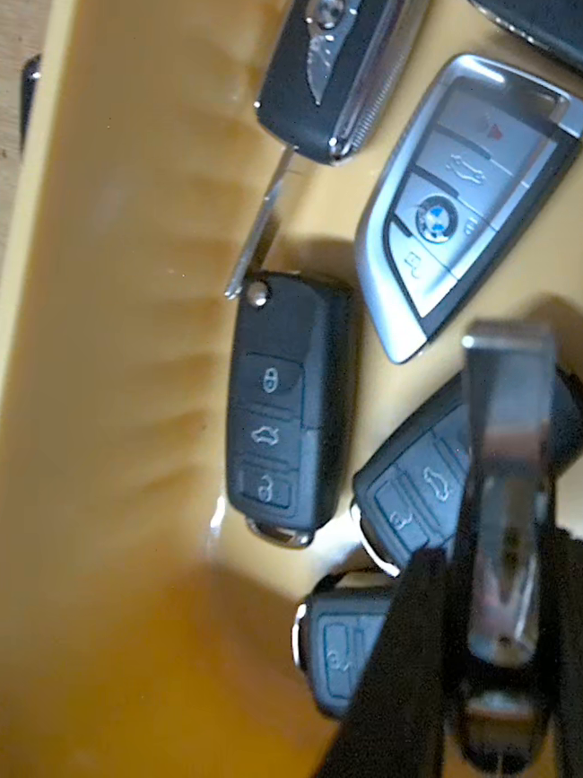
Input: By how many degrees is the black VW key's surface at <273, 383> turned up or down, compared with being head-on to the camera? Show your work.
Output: Normal (right, down, forward): x=-0.50, y=0.19, z=-0.84
Result: Down by 12 deg.
